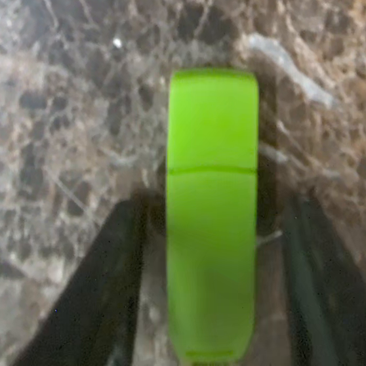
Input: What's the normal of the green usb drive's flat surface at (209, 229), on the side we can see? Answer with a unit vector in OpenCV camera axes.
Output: x=-0.05, y=0.50, z=-0.87
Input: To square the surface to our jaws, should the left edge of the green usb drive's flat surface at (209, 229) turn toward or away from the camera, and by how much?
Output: turn it away from the camera by 1 deg
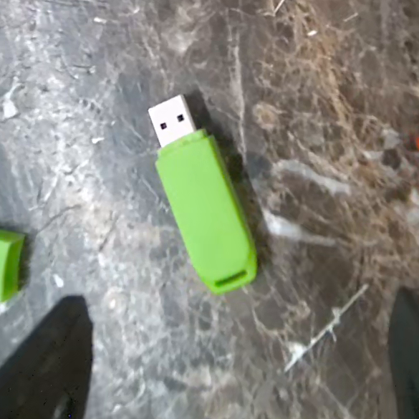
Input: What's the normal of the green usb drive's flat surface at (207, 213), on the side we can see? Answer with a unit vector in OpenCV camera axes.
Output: x=-0.22, y=0.24, z=-0.95
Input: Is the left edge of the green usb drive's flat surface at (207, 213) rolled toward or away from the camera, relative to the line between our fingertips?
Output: away
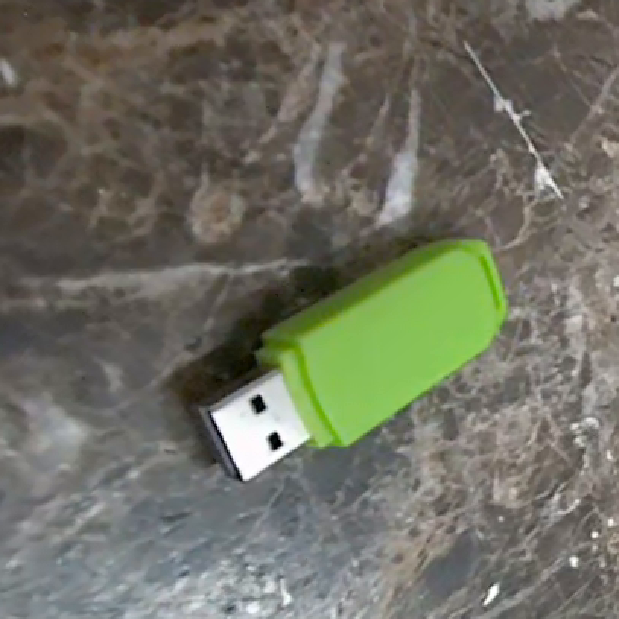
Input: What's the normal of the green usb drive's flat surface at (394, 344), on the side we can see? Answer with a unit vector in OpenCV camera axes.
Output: x=0.60, y=0.06, z=-0.80
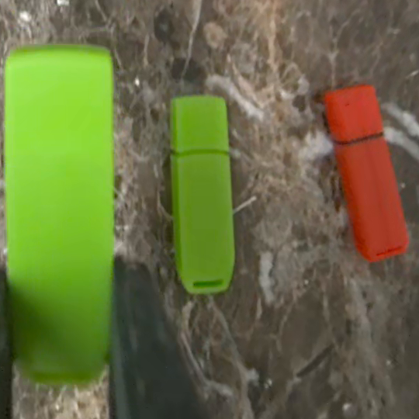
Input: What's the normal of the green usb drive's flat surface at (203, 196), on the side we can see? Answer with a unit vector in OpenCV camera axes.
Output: x=0.33, y=0.20, z=-0.92
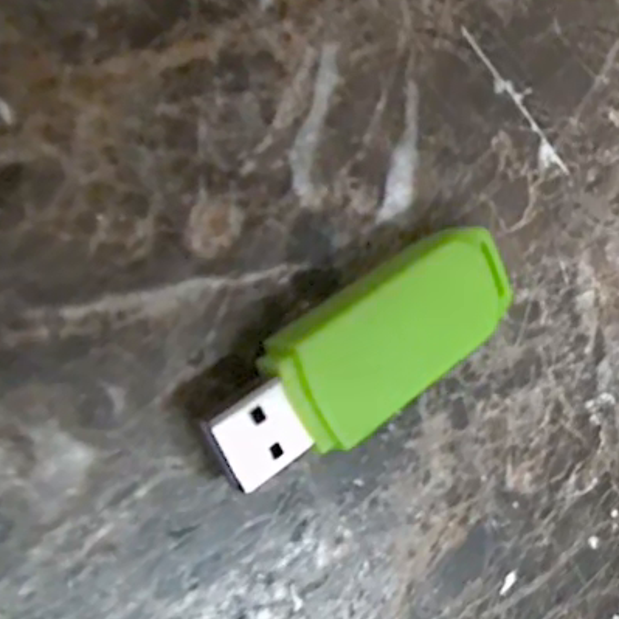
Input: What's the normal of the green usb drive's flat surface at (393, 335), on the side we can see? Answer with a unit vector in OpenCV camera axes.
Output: x=0.55, y=0.07, z=-0.83
